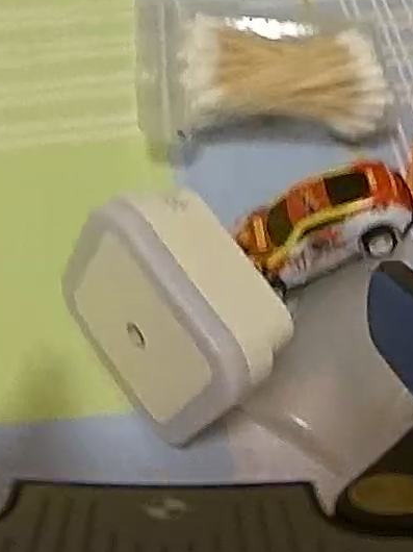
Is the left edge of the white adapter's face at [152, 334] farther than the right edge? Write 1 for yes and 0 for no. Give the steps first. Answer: Normal (right, down, forward): (-0.71, 0.44, -0.55)
Result: 1
